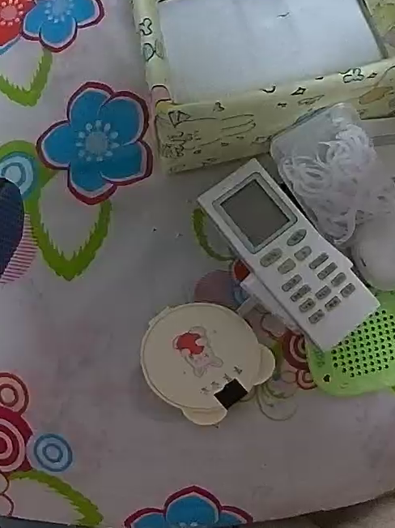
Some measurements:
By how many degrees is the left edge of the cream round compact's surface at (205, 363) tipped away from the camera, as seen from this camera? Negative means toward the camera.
-2

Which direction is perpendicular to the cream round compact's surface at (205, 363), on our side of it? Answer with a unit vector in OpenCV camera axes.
(0.01, -0.16, -0.99)

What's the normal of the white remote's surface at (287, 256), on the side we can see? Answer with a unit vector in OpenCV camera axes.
(-0.01, -0.15, -0.99)

